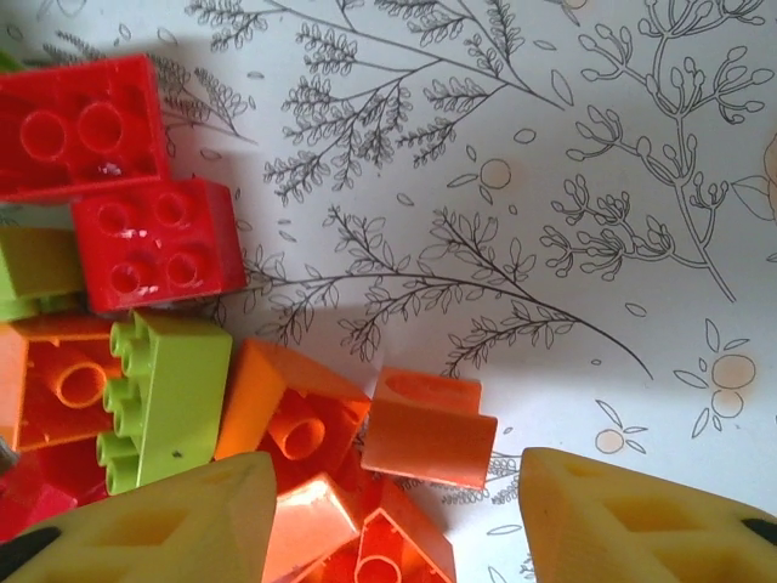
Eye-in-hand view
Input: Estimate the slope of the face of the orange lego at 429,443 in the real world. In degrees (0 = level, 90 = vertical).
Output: 5 degrees
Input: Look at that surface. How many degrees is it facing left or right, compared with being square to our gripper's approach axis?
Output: left by 2 degrees
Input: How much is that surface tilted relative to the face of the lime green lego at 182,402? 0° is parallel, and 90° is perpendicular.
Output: 45 degrees
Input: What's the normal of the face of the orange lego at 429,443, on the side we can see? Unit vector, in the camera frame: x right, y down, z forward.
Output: (-0.04, 0.01, -1.00)
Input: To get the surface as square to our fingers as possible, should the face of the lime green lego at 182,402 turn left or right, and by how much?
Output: turn it left by 40 degrees
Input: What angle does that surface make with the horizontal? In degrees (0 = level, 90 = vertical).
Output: 44 degrees
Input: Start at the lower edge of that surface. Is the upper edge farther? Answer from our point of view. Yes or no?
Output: no
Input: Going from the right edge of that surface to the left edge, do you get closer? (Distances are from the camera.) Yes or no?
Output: yes
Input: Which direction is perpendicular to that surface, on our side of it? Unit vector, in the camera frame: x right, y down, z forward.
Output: (0.64, 0.22, -0.74)
